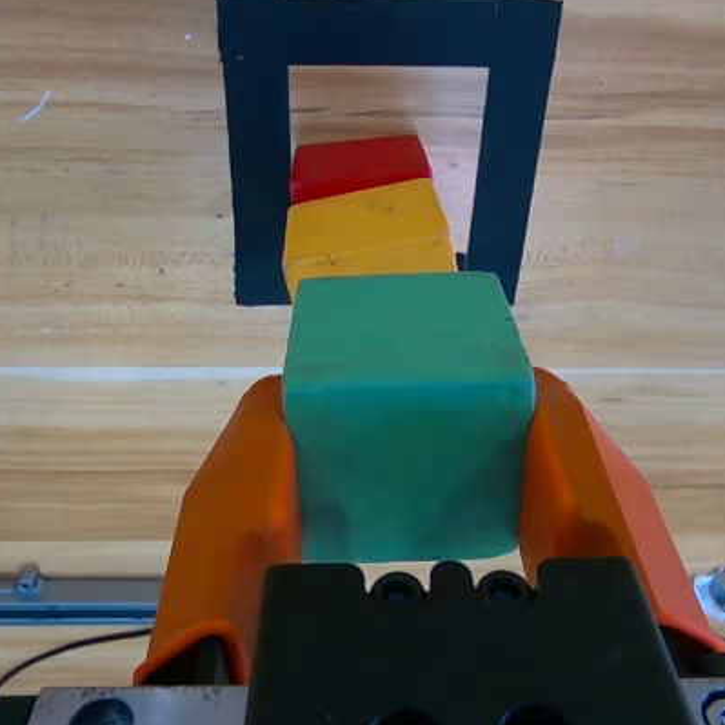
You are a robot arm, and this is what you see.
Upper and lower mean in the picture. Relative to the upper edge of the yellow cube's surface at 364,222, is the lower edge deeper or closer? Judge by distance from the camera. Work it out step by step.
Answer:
Normal (right, down, forward): (-0.17, -0.77, -0.61)
Result: closer
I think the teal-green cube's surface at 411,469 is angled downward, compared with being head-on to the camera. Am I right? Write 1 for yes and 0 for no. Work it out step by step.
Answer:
Normal (right, down, forward): (0.00, 0.54, -0.84)
Result: 1
